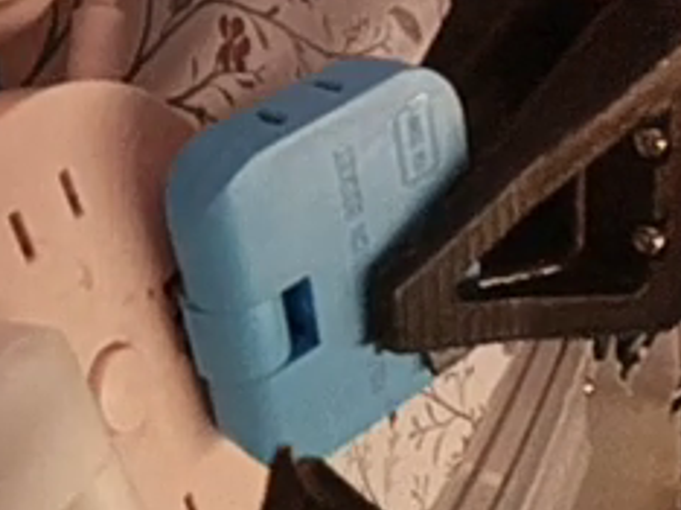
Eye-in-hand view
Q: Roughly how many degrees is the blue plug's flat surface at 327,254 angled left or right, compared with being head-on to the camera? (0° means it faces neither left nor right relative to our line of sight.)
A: right by 41 degrees
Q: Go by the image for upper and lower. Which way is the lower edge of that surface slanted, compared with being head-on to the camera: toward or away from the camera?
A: away from the camera
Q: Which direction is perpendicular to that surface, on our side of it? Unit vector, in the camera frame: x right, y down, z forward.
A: x=0.63, y=0.33, z=-0.70
